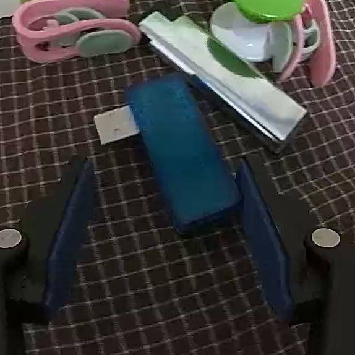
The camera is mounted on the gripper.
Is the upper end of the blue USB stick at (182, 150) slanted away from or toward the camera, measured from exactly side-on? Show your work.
Ends: upper (153, 77); lower (211, 222)
Axis, lower to upper (right, down, forward): [-0.34, -0.89, 0.30]
Result: away
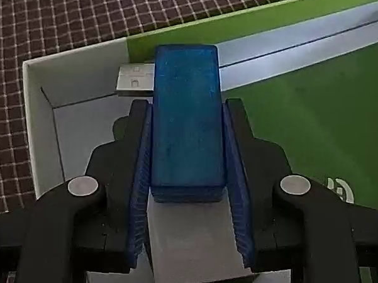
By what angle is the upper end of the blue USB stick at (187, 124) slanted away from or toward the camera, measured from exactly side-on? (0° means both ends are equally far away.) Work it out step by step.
Ends: upper (185, 45); lower (188, 202)
Axis, lower to upper (right, down, forward): [-0.02, -0.92, 0.38]
Result: 26° away
